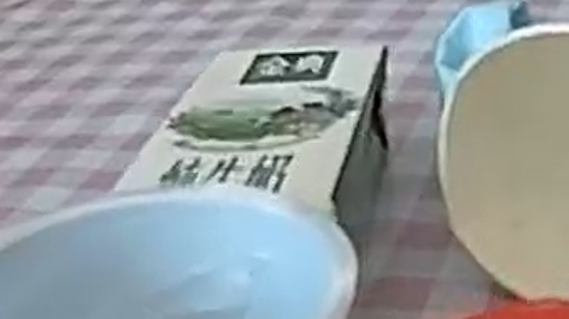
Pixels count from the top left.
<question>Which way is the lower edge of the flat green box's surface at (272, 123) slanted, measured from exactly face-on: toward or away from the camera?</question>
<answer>Toward.</answer>
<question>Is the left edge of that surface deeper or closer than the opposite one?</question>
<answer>Deeper.</answer>
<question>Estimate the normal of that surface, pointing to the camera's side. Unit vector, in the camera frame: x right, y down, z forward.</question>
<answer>[-0.08, -0.92, -0.37]</answer>
